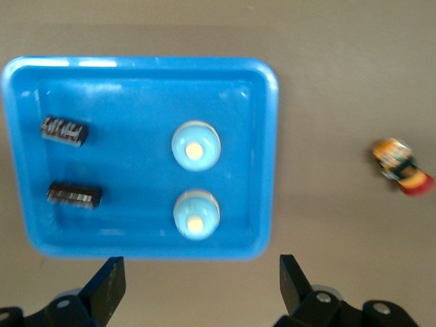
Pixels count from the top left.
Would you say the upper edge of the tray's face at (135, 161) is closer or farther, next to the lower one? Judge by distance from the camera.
Closer
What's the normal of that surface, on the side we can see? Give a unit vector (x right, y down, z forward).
(0.00, 0.23, -0.97)
